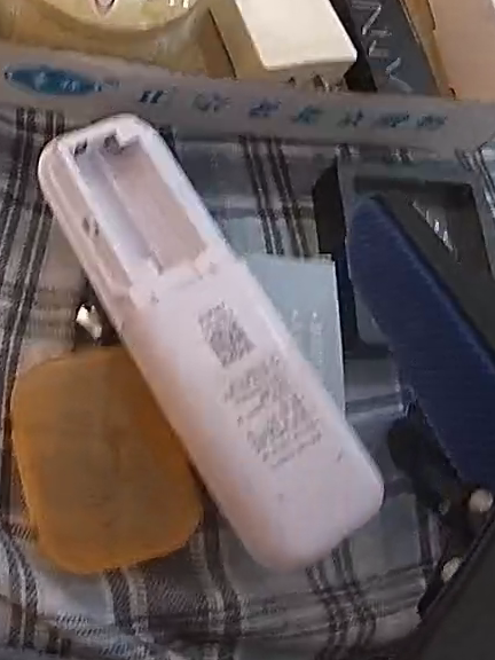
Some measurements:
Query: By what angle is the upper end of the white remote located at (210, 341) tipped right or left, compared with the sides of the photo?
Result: 31 deg left
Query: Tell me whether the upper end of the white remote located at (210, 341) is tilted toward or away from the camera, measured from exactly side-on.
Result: Away
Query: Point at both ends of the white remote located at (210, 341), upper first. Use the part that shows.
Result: (83, 124) and (337, 550)
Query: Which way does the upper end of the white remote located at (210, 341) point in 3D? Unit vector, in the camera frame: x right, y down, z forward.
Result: (-0.52, -0.85, 0.11)
